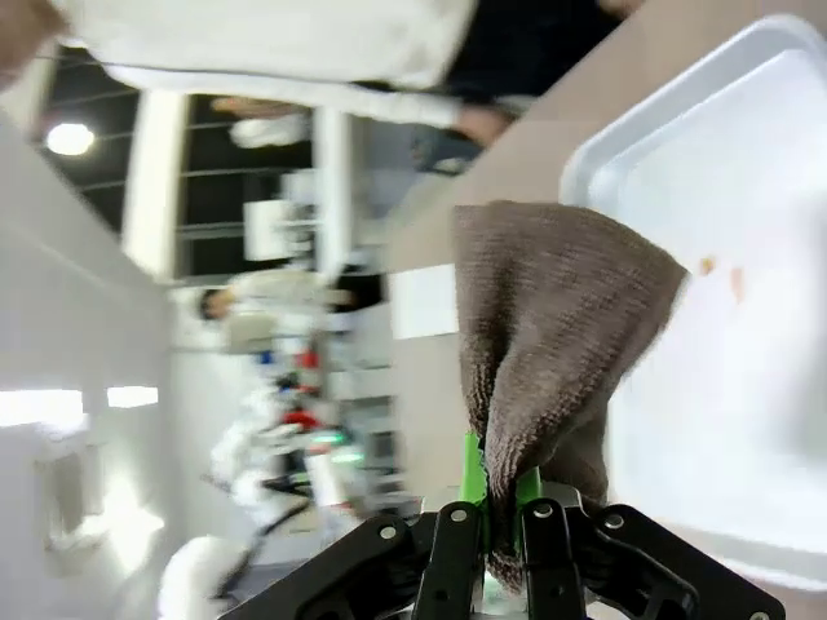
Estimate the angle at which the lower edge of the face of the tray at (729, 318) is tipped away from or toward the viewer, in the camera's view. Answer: 3 deg away from the viewer
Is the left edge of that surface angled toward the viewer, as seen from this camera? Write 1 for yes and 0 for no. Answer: 0
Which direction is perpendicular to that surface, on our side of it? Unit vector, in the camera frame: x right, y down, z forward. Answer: x=-0.95, y=0.04, z=-0.32
